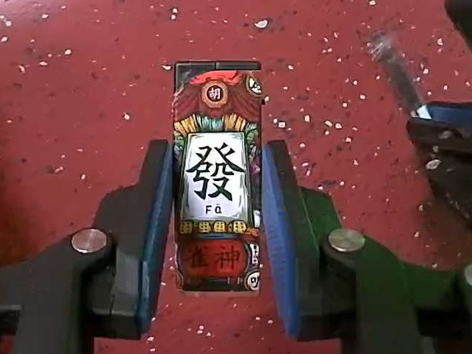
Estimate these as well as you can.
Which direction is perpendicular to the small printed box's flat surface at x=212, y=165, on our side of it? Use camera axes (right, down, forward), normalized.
(-0.03, -0.02, -1.00)

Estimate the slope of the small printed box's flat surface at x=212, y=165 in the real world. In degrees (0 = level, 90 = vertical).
19°.

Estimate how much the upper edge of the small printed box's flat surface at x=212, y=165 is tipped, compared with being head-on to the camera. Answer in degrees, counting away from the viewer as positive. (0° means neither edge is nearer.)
3

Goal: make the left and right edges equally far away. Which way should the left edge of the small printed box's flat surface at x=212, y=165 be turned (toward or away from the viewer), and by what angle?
Turn it 4° toward the viewer.

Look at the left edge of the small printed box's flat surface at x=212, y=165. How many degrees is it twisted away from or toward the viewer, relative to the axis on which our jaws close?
5° away.

